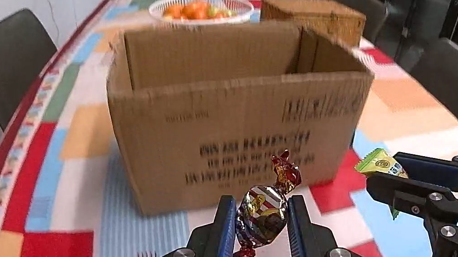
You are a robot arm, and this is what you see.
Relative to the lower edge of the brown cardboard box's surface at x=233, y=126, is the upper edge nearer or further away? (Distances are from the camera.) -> Nearer.
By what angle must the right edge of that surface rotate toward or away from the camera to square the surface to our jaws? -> Turn it 18° toward the camera.
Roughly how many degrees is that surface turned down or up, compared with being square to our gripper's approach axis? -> 27° down.
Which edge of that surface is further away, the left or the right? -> The right edge.
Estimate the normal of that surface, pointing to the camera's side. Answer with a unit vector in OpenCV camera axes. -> x=0.23, y=0.62, z=-0.75
